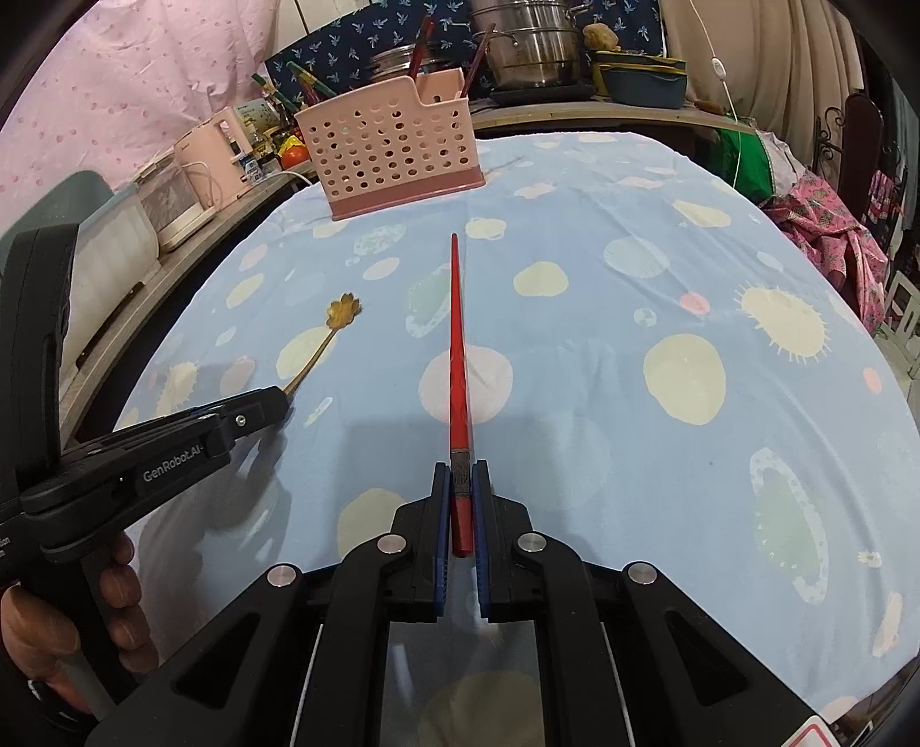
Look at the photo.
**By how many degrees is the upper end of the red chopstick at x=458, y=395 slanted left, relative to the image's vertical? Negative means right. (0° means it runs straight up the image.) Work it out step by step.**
Ends: upper x=454, y=233; lower x=464, y=558
Result: 2

